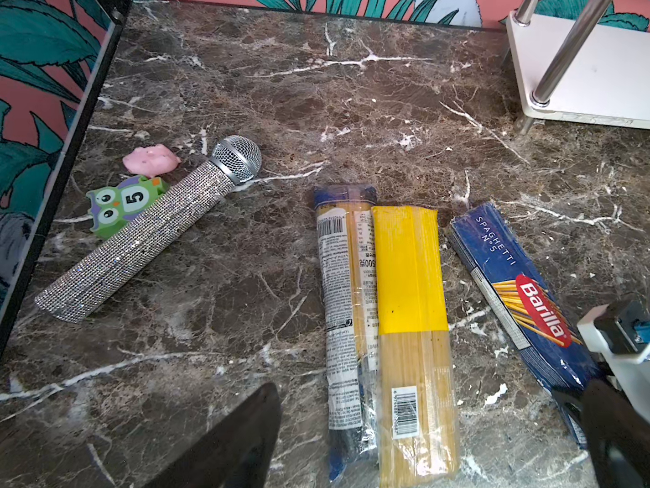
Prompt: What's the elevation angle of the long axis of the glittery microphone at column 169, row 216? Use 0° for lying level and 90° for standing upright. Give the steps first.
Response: Ends: right column 254, row 144; left column 53, row 315
Axis, left to right (right, down, forward): (0.66, -0.74, 0.14)
Up: (-0.13, -0.35, -0.93)
Result: 3°.

